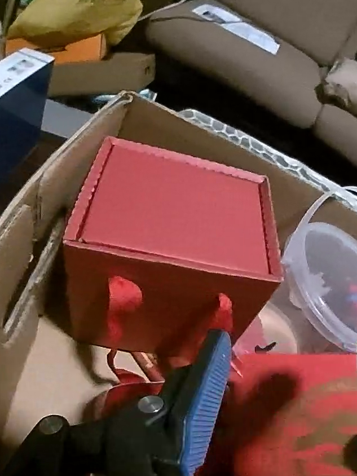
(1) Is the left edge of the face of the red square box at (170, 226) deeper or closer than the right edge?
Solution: closer
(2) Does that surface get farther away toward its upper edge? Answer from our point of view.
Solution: yes
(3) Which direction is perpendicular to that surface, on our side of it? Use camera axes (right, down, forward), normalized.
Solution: (0.24, -0.63, -0.74)
